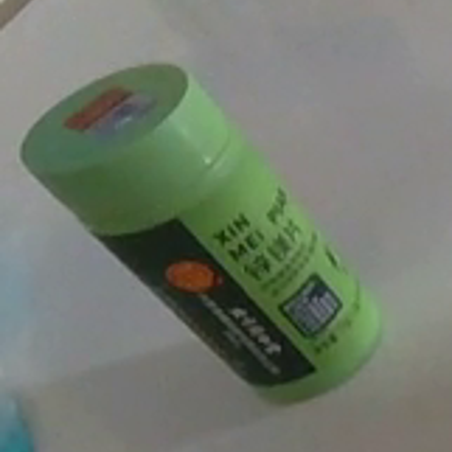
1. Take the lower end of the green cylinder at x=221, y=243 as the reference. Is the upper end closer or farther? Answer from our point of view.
closer
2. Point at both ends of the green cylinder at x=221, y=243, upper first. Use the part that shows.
x=83, y=87 and x=343, y=381
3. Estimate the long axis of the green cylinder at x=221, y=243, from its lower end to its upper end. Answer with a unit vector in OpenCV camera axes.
(-0.53, -0.71, -0.46)
